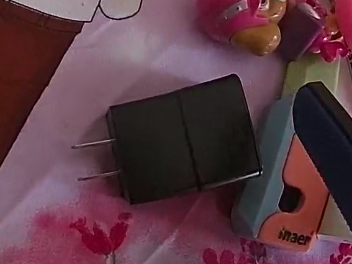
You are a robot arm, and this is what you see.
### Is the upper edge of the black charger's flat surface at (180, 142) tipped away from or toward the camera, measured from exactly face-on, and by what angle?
2 degrees away

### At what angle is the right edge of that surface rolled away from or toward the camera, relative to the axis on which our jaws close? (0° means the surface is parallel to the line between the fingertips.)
4 degrees away

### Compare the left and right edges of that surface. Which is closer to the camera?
left

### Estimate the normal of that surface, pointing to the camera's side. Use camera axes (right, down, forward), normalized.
[0.19, -0.06, -0.98]

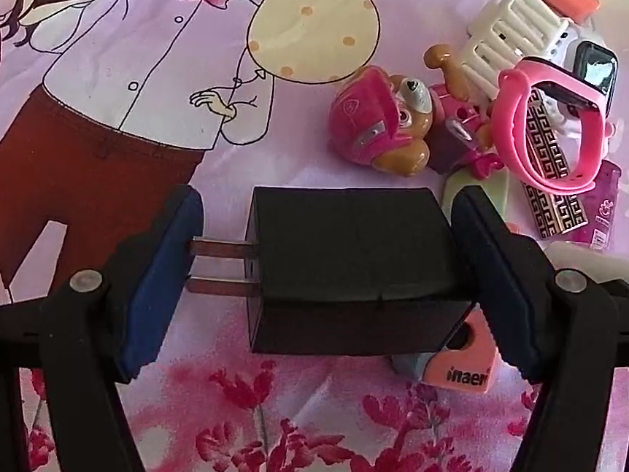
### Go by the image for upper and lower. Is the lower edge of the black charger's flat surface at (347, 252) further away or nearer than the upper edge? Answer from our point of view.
nearer

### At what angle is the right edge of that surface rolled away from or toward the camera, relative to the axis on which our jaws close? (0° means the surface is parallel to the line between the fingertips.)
3 degrees away

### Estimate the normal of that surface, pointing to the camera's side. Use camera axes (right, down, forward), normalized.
[0.06, -0.52, -0.85]

